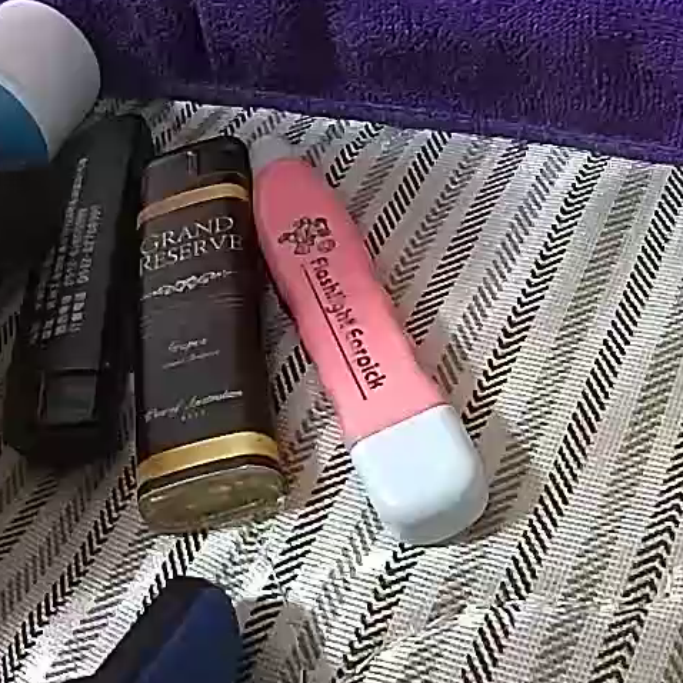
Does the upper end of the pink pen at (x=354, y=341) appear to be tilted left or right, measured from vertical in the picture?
left
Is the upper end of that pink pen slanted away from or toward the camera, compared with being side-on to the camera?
away
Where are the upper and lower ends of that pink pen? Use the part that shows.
(x=265, y=140) and (x=453, y=539)
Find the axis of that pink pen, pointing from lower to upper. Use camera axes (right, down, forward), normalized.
x=-0.33, y=-0.70, z=0.63
